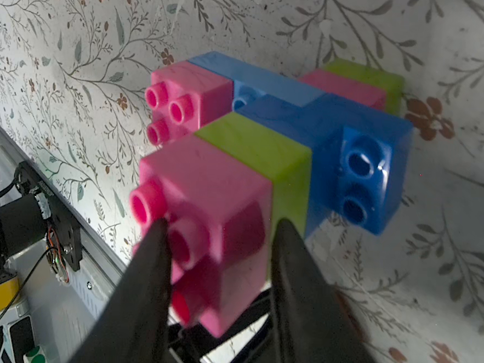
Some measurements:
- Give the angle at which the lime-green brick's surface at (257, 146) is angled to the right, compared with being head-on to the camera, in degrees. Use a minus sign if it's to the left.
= 6
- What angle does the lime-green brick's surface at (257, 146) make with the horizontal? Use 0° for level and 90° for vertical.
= 89°
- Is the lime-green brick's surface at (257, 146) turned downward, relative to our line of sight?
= No
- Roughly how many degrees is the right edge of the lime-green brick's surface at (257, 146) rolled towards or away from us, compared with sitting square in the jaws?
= 1° away
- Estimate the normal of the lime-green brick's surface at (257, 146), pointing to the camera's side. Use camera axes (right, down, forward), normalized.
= [0.04, -0.80, -0.60]
